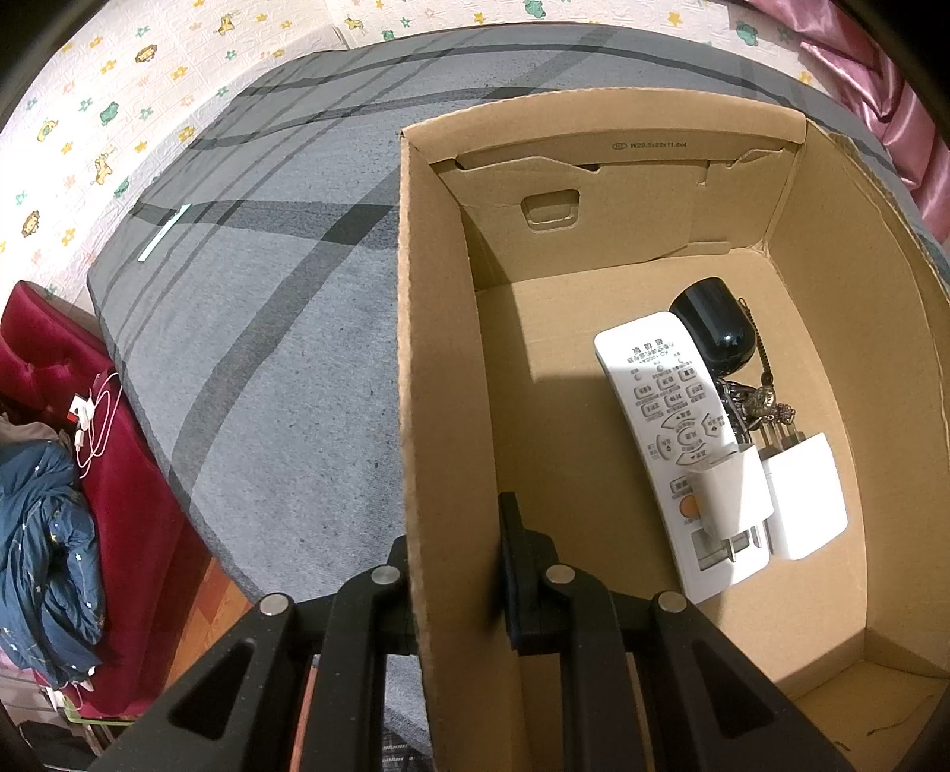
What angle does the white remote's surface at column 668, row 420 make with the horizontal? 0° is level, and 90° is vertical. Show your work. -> Normal (right, down, forward): [-0.25, -0.31, -0.92]
Up: [-0.22, -0.42, -0.88]
Result: 7 deg
